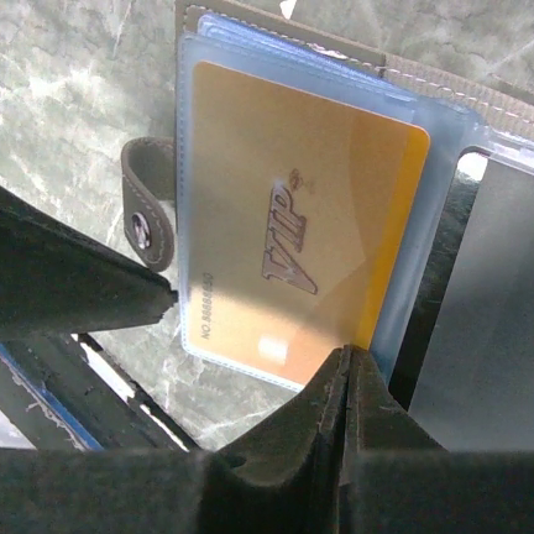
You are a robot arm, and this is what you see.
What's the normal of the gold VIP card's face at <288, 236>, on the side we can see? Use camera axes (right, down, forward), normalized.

x=-0.43, y=0.48, z=-0.77

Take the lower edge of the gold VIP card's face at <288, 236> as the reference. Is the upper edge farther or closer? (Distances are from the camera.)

Closer

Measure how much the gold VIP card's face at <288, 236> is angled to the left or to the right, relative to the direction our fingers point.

Left by 17°

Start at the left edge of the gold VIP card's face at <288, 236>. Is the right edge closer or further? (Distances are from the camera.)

Closer

